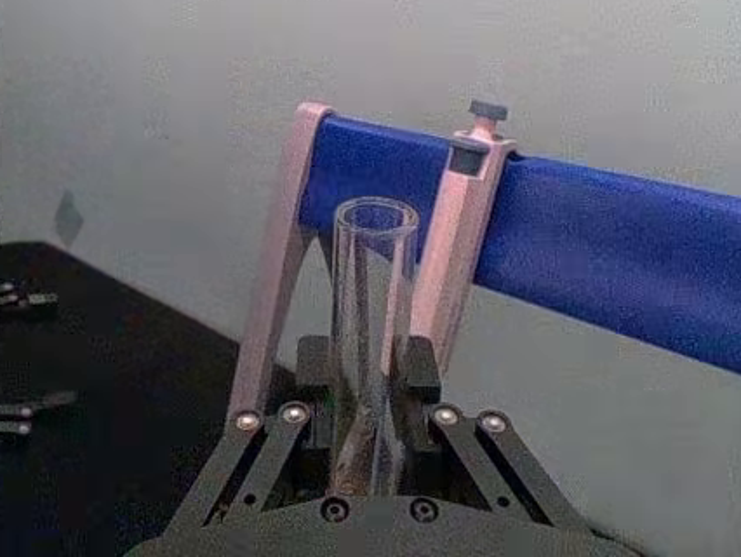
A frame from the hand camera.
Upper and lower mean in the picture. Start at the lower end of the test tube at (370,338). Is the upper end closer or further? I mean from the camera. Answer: closer
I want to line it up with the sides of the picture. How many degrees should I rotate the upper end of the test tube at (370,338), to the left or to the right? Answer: turn it left by 4 degrees
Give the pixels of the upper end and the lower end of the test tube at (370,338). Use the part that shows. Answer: (381,197) and (359,495)
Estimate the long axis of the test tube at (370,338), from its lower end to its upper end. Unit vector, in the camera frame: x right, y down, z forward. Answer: (0.07, -0.91, -0.40)
